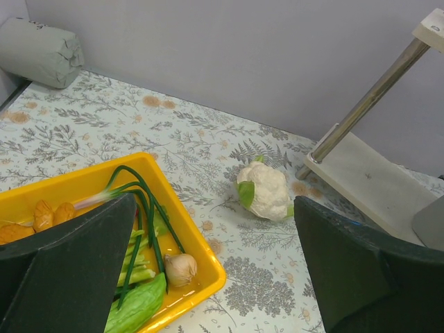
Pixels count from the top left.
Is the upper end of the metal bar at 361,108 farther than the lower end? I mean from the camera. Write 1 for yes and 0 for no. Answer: 0
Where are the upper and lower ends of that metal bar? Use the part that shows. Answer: 423,42 and 313,160
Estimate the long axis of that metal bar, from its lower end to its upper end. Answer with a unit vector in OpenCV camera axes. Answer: x=0.32, y=-0.59, z=-0.74
